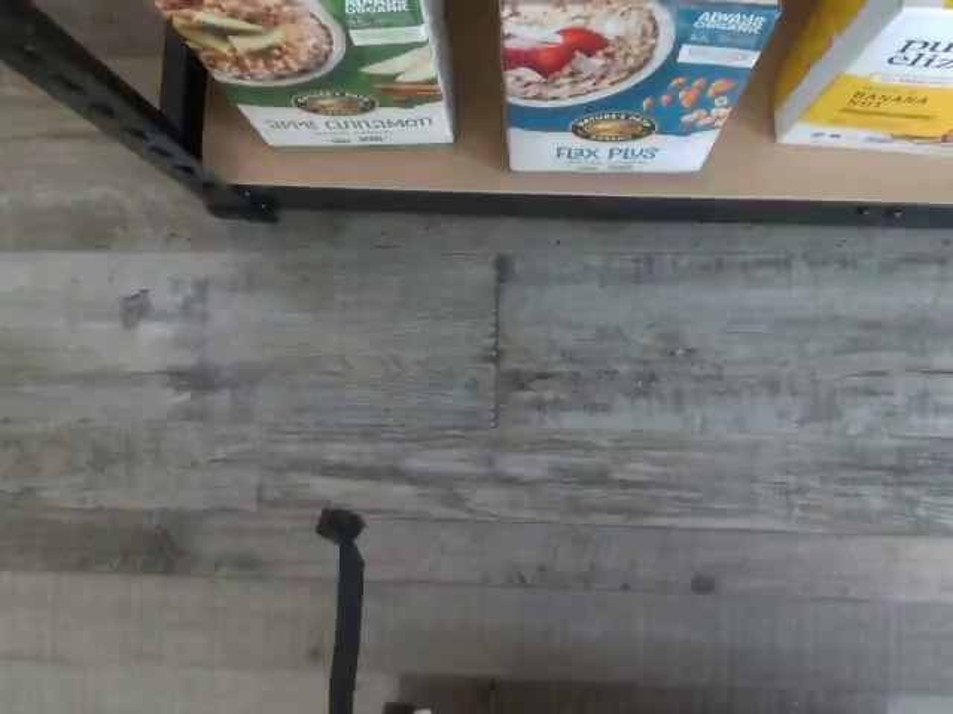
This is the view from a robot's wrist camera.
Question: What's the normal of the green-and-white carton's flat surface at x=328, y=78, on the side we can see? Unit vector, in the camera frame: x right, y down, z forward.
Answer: (0.01, 0.99, -0.12)

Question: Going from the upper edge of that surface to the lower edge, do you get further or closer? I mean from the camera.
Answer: Further.

